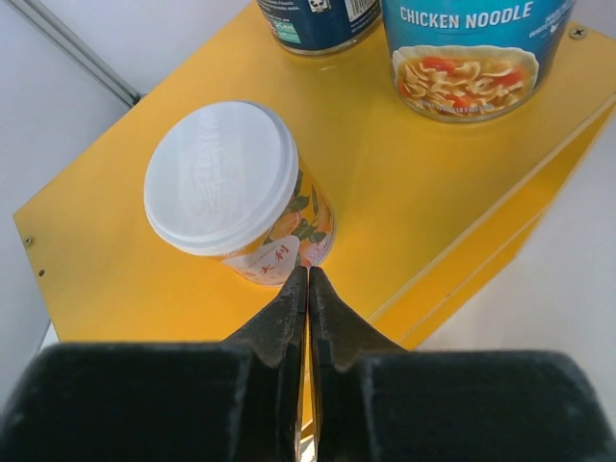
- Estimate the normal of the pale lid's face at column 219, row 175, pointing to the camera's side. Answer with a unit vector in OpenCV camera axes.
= [-0.27, -0.32, -0.91]
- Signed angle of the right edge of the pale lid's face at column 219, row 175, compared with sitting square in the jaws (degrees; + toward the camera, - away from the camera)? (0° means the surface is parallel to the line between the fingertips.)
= 16
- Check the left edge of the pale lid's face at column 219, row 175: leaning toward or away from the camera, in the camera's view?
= away
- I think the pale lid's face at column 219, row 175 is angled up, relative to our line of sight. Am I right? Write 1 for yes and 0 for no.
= 1
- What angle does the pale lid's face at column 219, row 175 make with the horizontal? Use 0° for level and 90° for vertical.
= 3°
